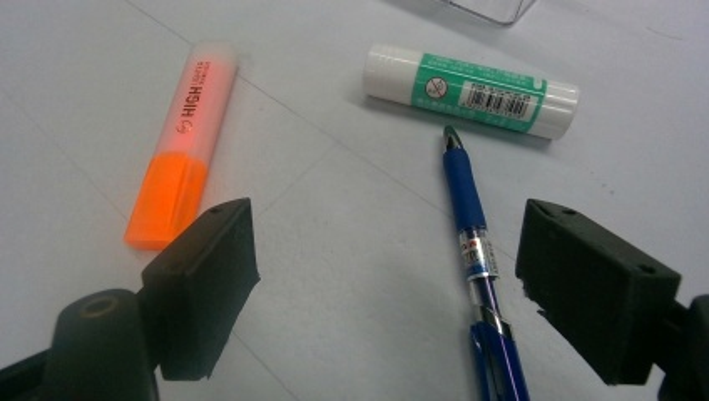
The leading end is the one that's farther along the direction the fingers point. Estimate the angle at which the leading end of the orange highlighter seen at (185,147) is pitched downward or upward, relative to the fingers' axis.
upward by 45°
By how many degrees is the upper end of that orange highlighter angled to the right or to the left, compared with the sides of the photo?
to the right by 18°
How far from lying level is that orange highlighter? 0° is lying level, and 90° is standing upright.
0°
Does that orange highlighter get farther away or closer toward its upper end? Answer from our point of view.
farther away
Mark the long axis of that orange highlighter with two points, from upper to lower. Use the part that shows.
(219,42) and (150,252)
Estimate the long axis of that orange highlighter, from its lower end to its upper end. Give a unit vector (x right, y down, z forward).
x=0.05, y=-0.88, z=0.47
